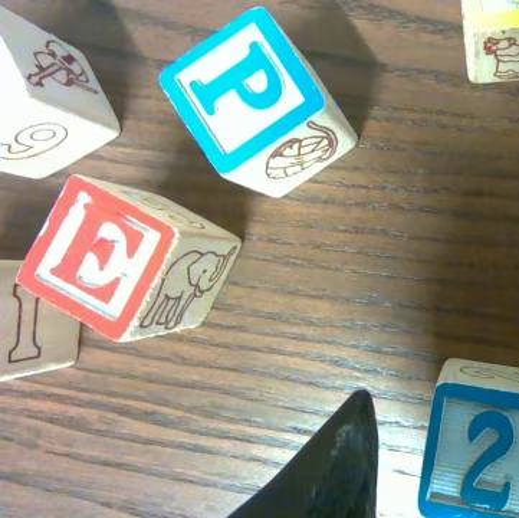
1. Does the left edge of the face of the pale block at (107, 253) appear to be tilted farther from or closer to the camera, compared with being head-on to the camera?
farther from the camera
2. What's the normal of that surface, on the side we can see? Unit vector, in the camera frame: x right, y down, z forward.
(-0.43, -0.04, -0.90)
